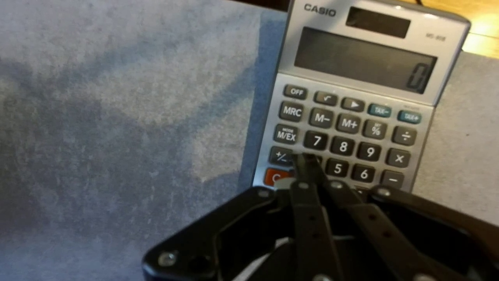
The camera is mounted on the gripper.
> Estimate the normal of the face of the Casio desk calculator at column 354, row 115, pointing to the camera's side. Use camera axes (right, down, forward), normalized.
x=0.02, y=0.11, z=-0.99
